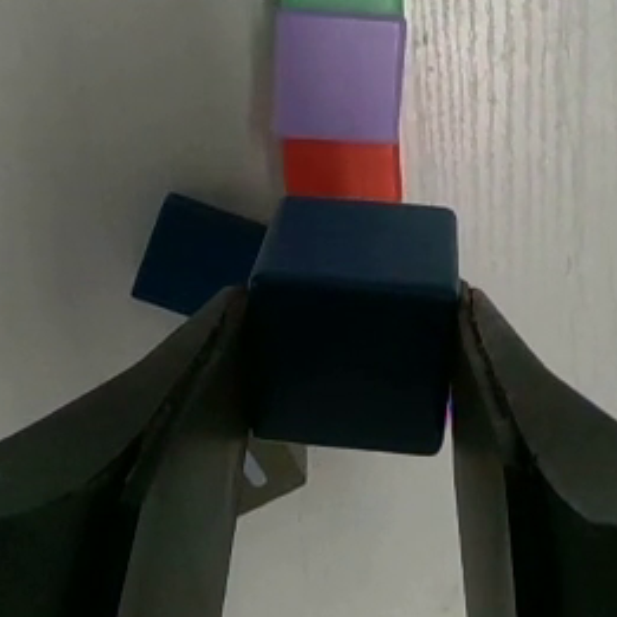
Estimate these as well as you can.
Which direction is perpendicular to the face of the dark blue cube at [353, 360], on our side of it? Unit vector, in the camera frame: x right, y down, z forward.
(-0.12, 0.52, -0.85)
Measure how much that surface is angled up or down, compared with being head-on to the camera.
down by 34°
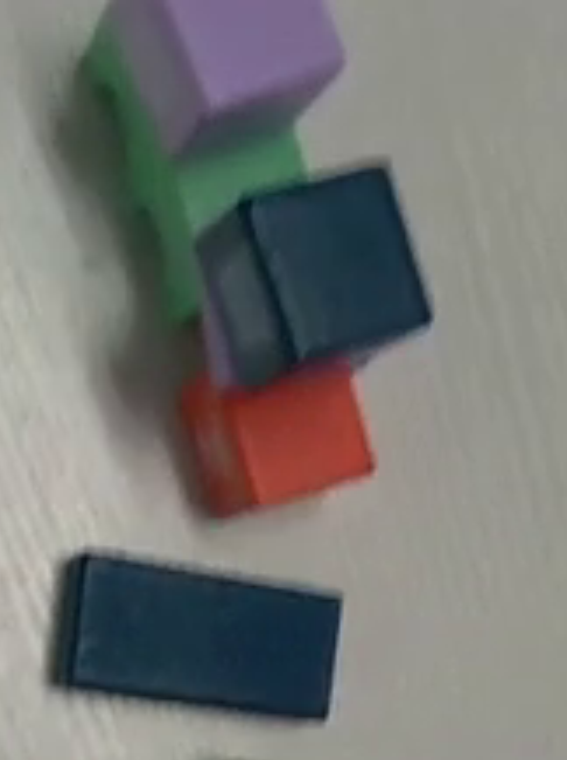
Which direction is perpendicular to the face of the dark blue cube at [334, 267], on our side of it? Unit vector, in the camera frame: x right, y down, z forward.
(0.32, -0.16, -0.93)
